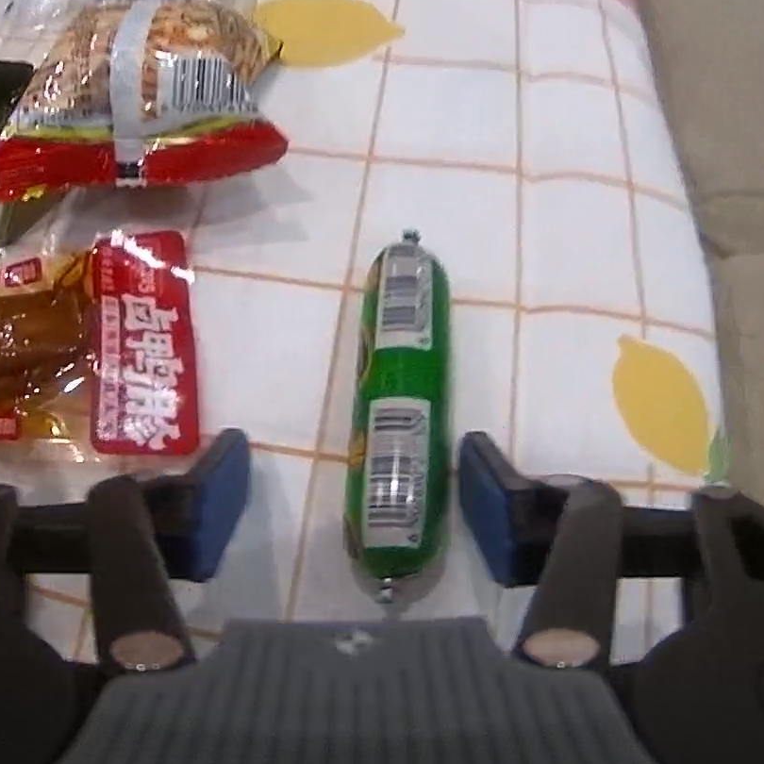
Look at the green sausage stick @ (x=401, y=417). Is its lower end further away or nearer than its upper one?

nearer

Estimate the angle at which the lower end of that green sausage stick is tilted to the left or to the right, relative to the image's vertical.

3 degrees left

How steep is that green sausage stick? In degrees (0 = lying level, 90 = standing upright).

1 degree

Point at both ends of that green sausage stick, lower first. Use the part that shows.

(x=389, y=602) and (x=410, y=231)

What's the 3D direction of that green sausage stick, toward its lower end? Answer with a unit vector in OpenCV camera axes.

x=-0.06, y=0.92, z=-0.40

